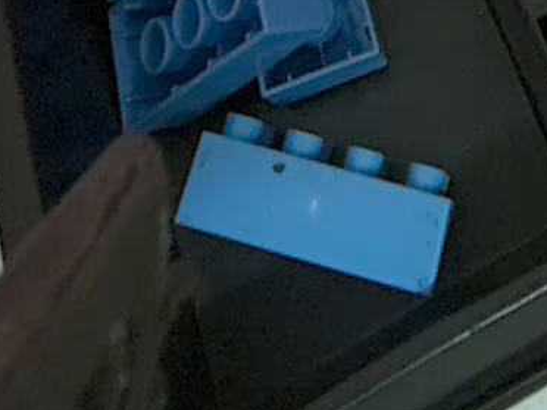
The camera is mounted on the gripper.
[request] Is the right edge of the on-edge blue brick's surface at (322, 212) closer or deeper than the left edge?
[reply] closer
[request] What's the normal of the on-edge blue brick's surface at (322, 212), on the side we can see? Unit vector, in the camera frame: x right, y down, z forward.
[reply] [-0.22, -0.03, -0.98]
